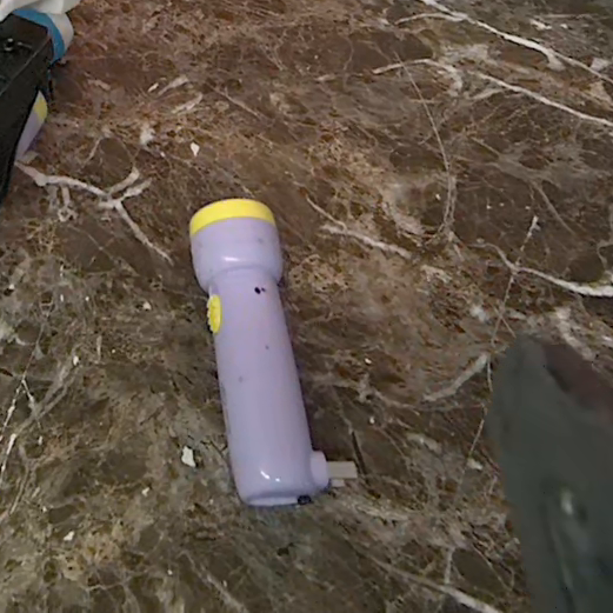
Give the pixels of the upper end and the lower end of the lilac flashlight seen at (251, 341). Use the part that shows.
(227, 199) and (278, 506)
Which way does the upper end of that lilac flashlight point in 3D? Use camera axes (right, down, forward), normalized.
(-0.18, -0.93, 0.32)
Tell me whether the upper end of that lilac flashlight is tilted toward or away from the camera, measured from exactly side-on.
away from the camera
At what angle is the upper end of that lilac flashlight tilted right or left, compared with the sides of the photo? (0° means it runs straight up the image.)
left by 9°
